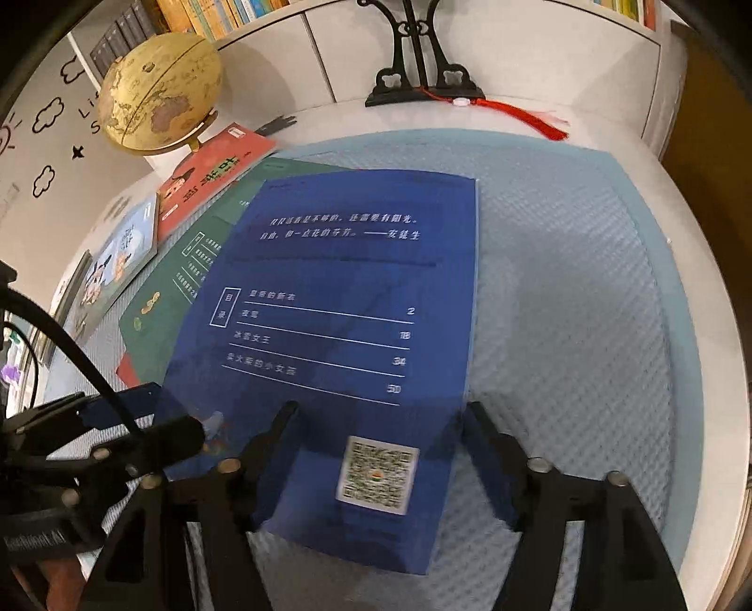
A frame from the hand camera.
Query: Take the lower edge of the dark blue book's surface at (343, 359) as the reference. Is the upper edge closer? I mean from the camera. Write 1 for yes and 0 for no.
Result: 0
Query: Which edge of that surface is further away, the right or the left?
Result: left
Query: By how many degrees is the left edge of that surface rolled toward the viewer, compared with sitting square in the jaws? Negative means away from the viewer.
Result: -10
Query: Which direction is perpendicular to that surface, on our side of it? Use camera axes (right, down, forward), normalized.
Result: [-0.17, -0.48, -0.86]
